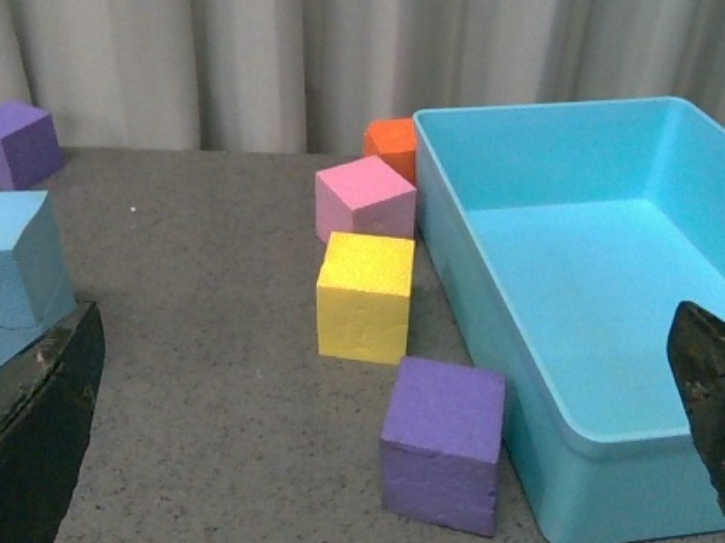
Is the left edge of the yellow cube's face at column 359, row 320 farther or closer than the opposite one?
Farther.
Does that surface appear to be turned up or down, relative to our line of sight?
Down.
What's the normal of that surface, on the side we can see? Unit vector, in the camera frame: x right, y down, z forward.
(-0.16, 0.64, -0.75)
